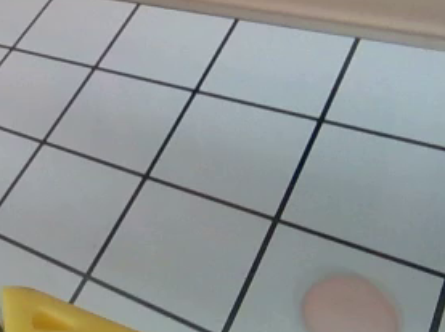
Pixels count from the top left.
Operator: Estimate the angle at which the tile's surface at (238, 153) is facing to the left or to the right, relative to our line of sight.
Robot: 1° to the left
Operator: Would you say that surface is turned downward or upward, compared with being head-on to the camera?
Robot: upward
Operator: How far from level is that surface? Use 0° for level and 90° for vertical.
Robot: 0°
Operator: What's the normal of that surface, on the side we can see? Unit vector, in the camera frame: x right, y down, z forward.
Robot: [-0.03, -0.60, -0.80]
